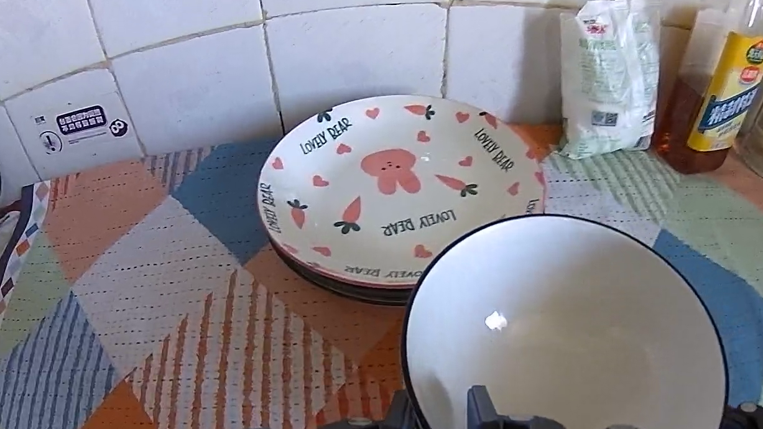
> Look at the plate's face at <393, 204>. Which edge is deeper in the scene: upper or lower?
Upper.
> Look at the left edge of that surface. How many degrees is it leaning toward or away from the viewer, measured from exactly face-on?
Away by 3 degrees.
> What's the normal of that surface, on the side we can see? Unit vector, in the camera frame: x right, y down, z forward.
(-0.06, -0.70, -0.71)
